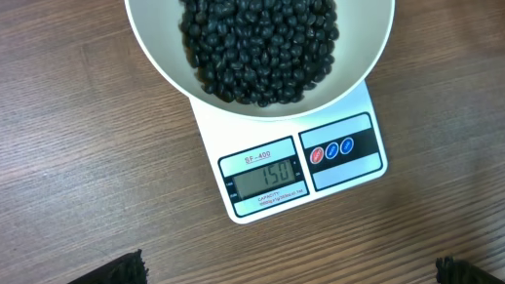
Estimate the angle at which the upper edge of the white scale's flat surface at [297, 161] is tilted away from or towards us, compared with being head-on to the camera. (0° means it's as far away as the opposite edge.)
Towards by 6 deg.
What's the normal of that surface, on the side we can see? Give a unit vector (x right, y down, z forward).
[0.01, 0.04, -1.00]
